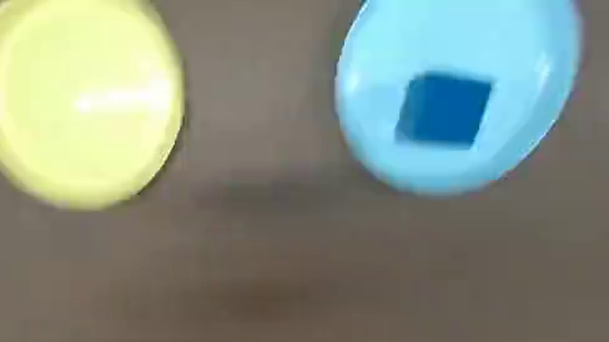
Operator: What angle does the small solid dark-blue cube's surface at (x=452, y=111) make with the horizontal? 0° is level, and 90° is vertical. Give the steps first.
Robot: Normal (right, down, forward): (0.14, 0.04, -0.99)
Up: (0.10, 0.07, -0.99)
Result: 2 degrees.
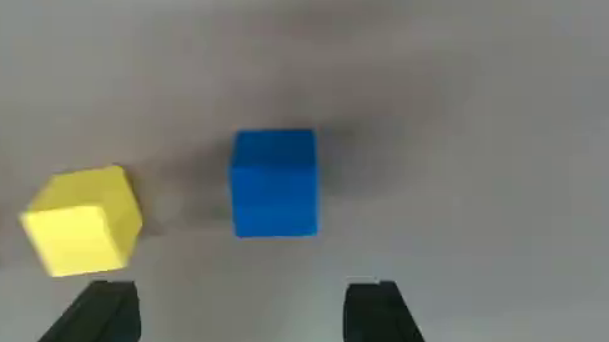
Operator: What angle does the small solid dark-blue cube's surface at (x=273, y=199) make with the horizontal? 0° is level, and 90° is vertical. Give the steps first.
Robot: Normal (right, down, forward): (0.01, 0.47, -0.88)
Up: (0.04, 0.50, -0.86)
Result: 3 degrees.
